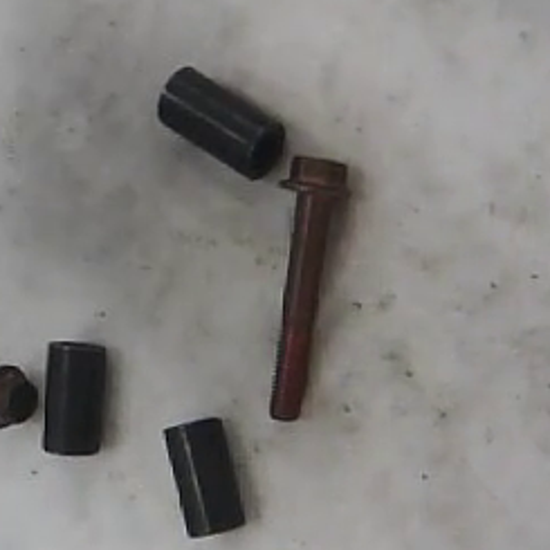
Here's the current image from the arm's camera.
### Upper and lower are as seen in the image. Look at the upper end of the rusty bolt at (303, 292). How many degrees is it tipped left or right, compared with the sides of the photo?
Right by 8 deg

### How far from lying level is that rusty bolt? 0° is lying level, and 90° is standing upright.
5 deg

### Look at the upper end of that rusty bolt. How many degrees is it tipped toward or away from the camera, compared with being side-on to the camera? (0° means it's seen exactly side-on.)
Toward the camera by 7 deg

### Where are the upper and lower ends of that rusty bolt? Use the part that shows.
(322, 158) and (285, 421)

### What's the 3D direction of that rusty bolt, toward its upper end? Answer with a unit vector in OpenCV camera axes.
(0.13, -0.98, -0.11)

